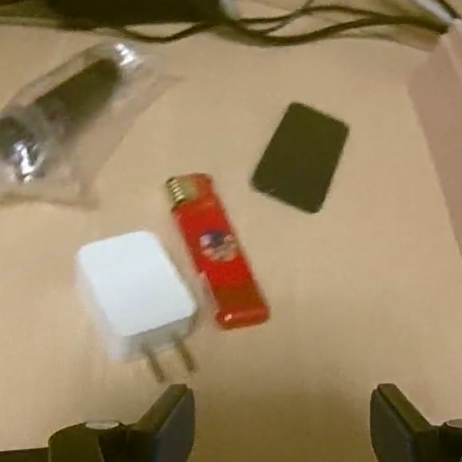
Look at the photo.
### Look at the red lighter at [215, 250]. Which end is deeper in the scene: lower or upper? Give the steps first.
Ends: lower [250, 327]; upper [181, 173]
Axis, upper to lower (right, down, forward): (0.36, 0.75, -0.56)
Result: Upper.

